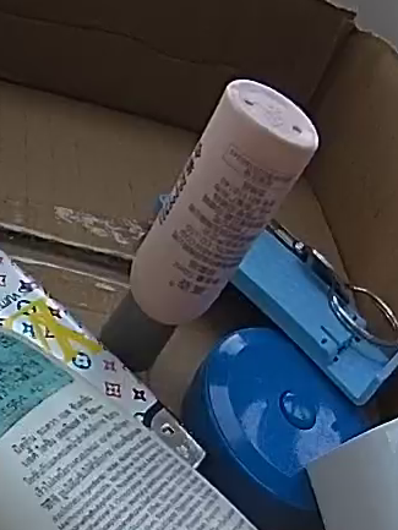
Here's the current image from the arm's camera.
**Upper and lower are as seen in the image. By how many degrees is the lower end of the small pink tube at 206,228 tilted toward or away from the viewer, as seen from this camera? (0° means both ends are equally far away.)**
away by 34 degrees

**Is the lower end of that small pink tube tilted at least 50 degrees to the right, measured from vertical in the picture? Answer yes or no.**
no

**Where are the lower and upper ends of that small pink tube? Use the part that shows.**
119,357 and 285,96

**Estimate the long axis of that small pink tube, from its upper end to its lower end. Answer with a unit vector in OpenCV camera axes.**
[-0.48, 0.66, 0.57]

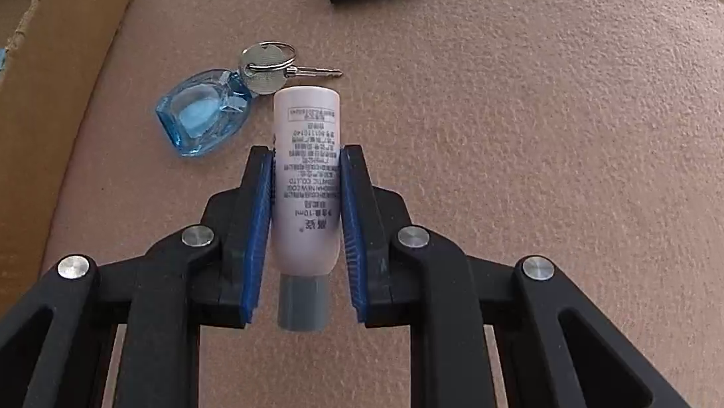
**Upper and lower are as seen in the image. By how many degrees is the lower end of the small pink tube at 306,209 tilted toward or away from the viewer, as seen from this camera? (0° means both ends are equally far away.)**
away by 10 degrees

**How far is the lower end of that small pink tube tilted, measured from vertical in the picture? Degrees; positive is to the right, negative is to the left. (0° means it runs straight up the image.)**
1

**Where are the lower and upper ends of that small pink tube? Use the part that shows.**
307,331 and 305,86

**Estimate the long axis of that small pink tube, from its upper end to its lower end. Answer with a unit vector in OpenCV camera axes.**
[0.02, 0.99, 0.15]

